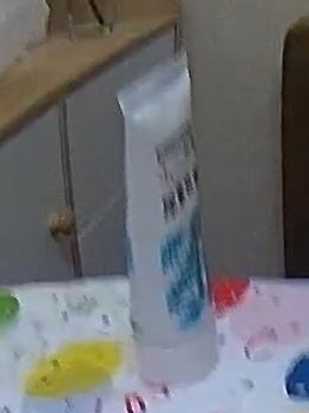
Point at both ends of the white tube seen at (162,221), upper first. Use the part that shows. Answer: (161,58) and (175,386)
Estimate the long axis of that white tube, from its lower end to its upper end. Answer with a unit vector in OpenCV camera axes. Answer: [-0.11, -0.95, -0.30]
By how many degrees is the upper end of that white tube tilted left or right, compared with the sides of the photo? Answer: 2° left.
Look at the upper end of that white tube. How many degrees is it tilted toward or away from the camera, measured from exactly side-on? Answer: 19° toward the camera.
